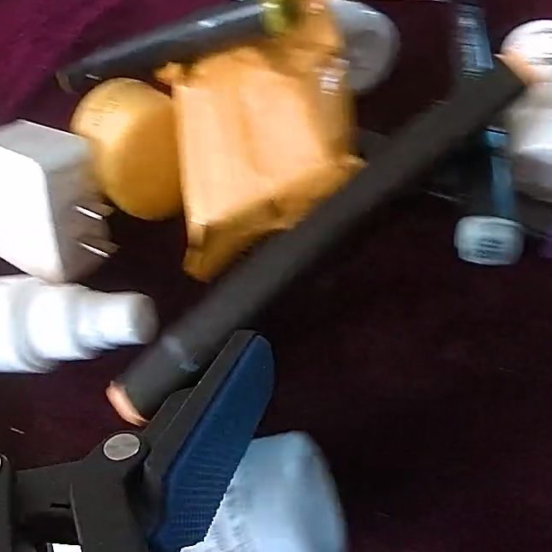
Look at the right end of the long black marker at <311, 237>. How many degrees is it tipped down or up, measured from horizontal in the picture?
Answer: up by 40 degrees
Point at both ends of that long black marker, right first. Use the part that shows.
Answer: <518, 74> and <114, 407>
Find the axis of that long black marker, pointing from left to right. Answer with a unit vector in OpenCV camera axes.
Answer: (0.77, -0.64, -0.06)
